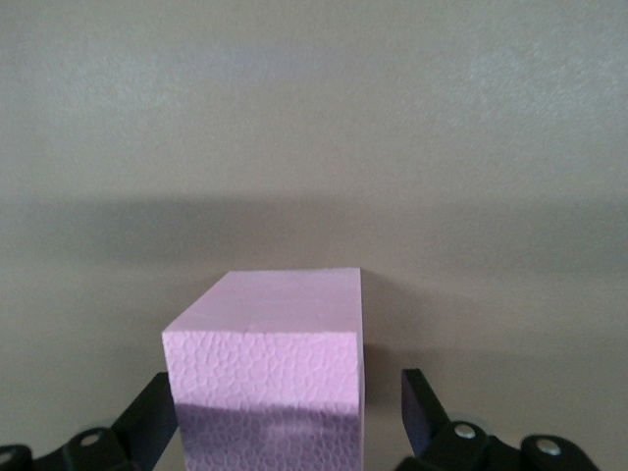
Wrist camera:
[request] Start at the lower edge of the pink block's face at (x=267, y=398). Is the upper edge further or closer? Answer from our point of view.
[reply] Closer
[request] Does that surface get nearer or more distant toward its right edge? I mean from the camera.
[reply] Nearer
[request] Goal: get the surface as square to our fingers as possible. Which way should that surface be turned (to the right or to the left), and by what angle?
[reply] Turn it 6 deg right
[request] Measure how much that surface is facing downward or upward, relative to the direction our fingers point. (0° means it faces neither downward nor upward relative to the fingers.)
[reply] 6 deg down
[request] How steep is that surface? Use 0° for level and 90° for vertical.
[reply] 2 deg
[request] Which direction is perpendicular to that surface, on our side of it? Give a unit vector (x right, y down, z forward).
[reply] [-0.11, 0.22, -0.97]
